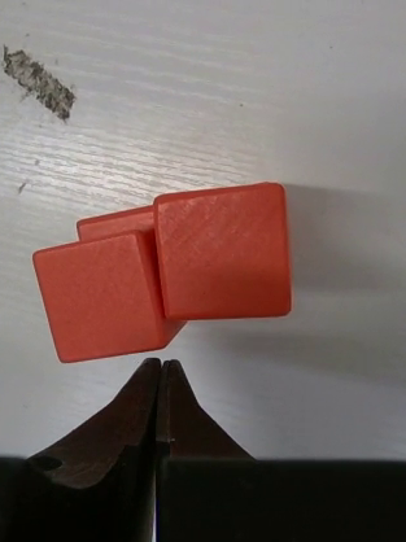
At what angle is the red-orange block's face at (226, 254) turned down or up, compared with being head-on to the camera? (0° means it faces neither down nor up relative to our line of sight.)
down by 7°

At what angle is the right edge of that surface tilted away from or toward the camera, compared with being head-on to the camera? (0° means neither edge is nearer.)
toward the camera by 8°

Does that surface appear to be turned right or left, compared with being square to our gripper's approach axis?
left

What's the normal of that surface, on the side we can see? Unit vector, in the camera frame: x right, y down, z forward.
[-0.18, 0.15, -0.97]

